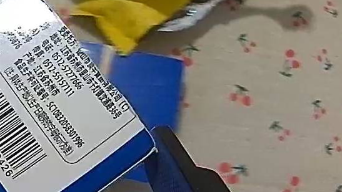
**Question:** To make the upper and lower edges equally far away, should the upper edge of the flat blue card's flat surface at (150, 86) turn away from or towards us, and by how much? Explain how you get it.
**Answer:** Normal (right, down, forward): (0.15, -0.27, -0.95)
Result: turn it 17° towards us

